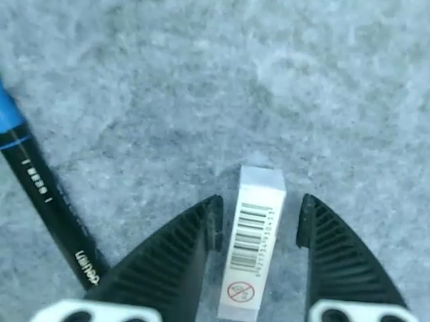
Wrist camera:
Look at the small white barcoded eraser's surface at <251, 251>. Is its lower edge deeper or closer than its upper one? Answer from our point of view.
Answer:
Deeper.
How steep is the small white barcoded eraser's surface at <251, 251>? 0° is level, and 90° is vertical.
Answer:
1 deg.
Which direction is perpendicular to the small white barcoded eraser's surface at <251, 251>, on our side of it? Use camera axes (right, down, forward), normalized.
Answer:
x=-0.14, y=0.41, z=-0.90
